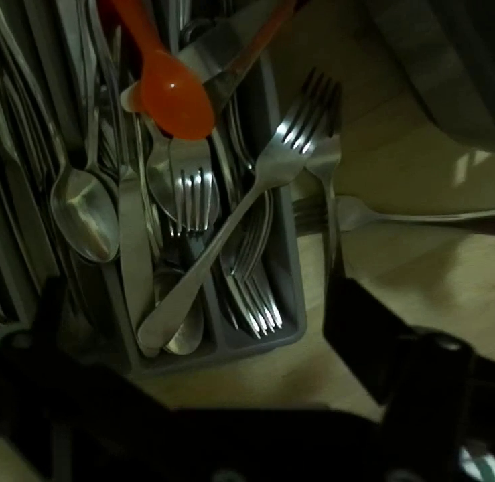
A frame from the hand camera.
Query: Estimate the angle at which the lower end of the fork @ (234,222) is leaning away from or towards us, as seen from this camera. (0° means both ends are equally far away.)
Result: away from us by 11 deg
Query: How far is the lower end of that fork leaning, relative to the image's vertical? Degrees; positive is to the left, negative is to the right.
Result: 36
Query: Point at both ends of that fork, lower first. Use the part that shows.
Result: (144,346) and (336,82)
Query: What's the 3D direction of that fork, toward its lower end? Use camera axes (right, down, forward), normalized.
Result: [-0.57, 0.80, 0.18]
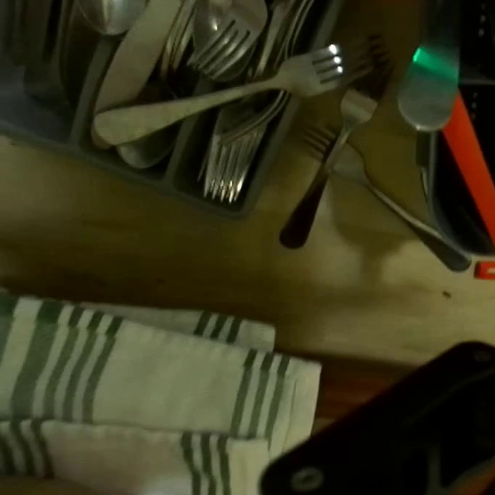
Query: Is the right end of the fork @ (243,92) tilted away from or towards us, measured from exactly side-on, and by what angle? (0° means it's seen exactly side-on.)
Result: towards us by 23 deg
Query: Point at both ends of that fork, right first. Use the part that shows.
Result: (371,56) and (96,133)
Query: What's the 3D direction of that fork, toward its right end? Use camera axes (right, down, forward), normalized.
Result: [0.86, -0.24, -0.45]
